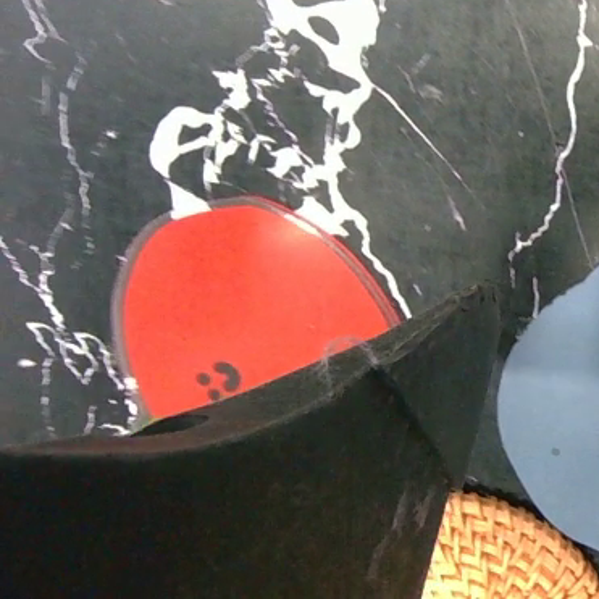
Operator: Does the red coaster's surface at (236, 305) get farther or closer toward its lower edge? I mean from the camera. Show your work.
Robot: Normal (right, down, forward): [-0.52, 0.28, -0.81]
Result: Farther
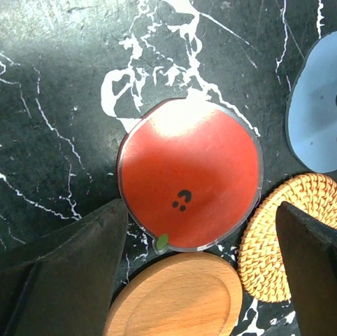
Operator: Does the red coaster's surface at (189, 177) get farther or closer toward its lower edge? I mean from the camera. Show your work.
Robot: Normal (right, down, forward): [0.34, 0.27, -0.90]
Result: Farther
